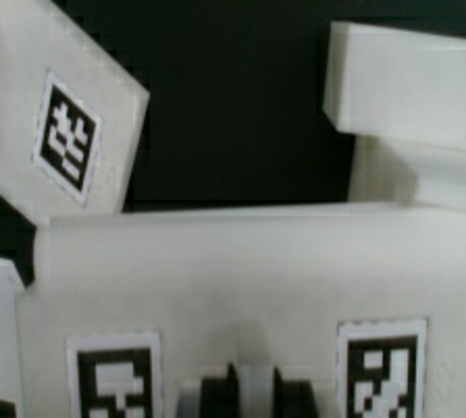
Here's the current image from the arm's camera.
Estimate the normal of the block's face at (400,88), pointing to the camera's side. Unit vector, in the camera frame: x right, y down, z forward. x=-0.09, y=0.28, z=-0.95
